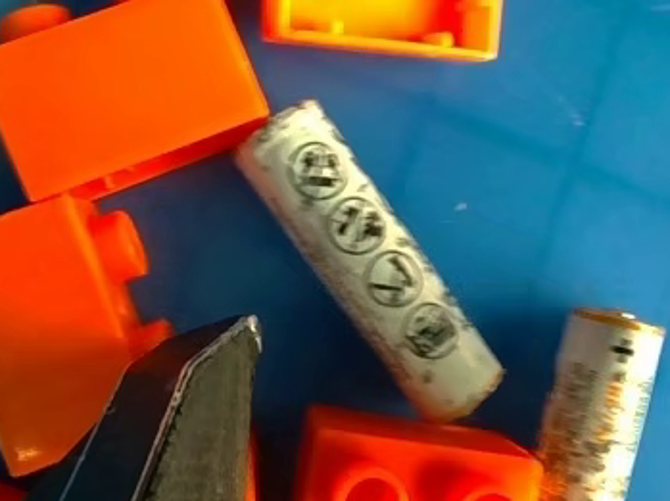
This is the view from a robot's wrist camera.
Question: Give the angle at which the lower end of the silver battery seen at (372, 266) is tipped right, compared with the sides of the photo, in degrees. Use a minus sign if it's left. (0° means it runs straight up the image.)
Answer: 36

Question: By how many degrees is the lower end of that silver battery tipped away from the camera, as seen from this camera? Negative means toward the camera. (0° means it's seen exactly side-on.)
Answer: 4

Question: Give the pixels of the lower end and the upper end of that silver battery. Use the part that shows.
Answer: (476, 407) and (266, 121)

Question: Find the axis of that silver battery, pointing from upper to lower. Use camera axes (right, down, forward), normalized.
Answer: x=0.59, y=0.81, z=0.02

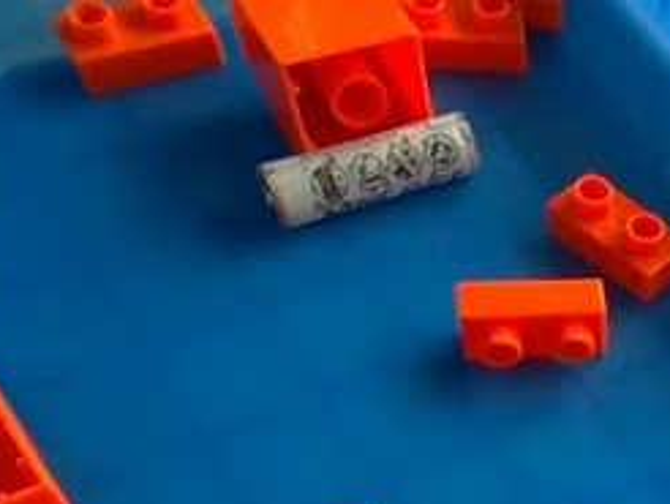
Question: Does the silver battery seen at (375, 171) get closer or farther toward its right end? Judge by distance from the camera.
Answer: farther

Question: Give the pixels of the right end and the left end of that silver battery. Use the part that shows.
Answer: (475, 141) and (271, 202)

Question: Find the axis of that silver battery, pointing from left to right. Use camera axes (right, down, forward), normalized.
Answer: x=0.92, y=-0.36, z=0.16

